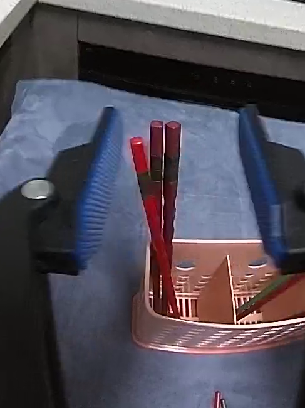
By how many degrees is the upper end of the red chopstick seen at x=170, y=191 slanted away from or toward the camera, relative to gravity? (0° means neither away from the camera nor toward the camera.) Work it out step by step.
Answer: Ends: upper x=173, y=121; lower x=166, y=261
Axis, lower to upper (right, down, forward): x=0.01, y=-0.75, z=-0.66
Up: x=0.11, y=-0.48, z=-0.87
Result: 18° away from the camera.
